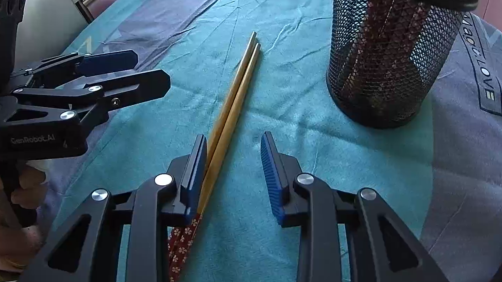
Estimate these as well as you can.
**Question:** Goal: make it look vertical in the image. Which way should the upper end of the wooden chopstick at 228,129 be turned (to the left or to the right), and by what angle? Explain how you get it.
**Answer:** Ends: upper 259,43; lower 197,213
Result: turn it to the left by 20°

